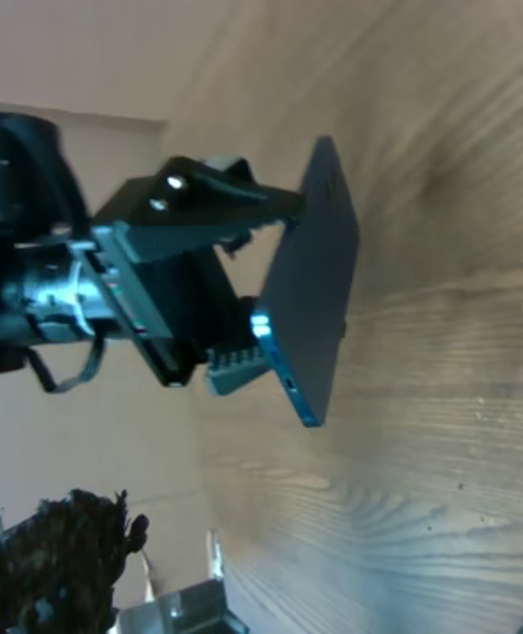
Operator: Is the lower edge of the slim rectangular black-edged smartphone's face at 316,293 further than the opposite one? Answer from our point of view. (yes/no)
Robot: No.
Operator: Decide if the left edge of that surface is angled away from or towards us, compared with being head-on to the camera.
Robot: Towards.
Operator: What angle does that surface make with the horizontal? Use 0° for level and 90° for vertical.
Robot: 48 degrees.
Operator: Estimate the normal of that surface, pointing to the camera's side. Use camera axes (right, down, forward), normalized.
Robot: (0.90, -0.11, -0.43)
